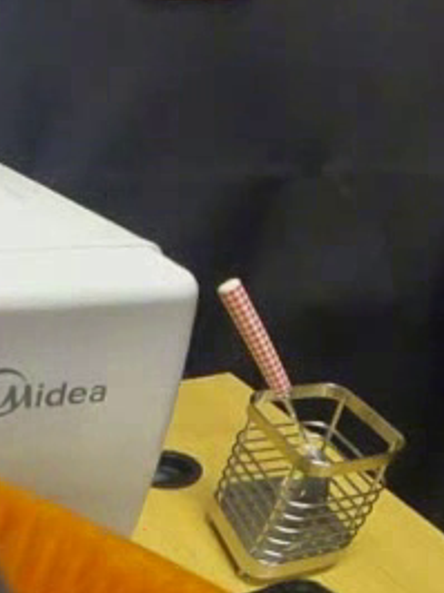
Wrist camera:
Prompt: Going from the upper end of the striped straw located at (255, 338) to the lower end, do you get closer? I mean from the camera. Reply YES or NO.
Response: NO

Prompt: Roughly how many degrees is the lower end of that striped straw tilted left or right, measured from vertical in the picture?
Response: right by 26 degrees

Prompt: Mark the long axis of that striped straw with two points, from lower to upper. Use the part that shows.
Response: (282, 395) and (225, 281)

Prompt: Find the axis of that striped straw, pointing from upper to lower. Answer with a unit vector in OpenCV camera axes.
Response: [0.43, 0.82, 0.39]

